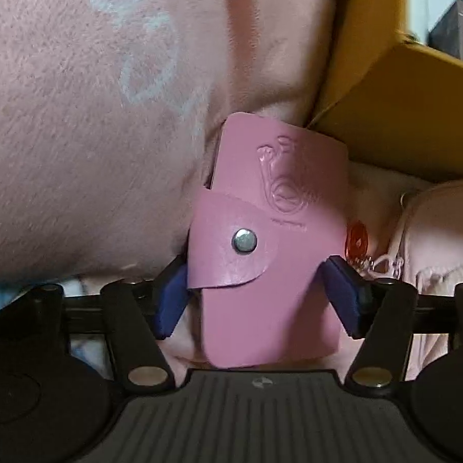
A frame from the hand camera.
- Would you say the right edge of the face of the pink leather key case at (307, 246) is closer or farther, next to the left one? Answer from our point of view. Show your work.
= Normal (right, down, forward): (0.44, -0.02, -0.90)
Result: Farther
